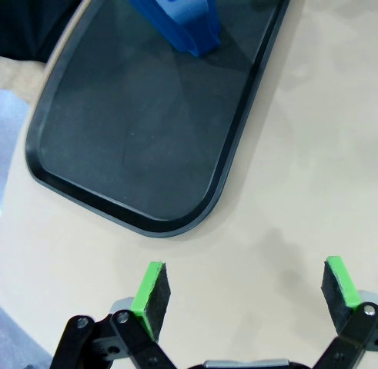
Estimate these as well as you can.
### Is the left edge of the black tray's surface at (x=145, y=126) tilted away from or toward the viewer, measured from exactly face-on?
Away

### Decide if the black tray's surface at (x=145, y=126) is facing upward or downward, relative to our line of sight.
Up

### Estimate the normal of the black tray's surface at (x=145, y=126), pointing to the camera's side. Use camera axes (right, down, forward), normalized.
(-0.35, -0.11, -0.93)

